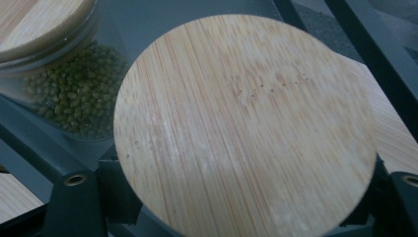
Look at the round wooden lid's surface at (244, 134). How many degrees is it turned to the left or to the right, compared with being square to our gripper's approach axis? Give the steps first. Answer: Normal (right, down, forward): [-0.04, -0.27, -0.96]
Fingers: [-0.01, -0.31, 0.95]
Result: 3 deg to the left
